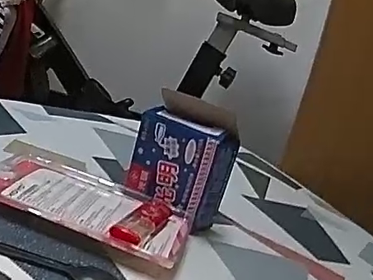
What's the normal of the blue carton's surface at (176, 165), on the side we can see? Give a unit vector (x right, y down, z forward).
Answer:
(-0.51, 0.06, -0.86)
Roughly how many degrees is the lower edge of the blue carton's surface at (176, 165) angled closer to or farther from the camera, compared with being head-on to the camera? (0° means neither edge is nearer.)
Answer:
farther from the camera by 6°
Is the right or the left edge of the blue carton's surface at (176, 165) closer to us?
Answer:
the right edge
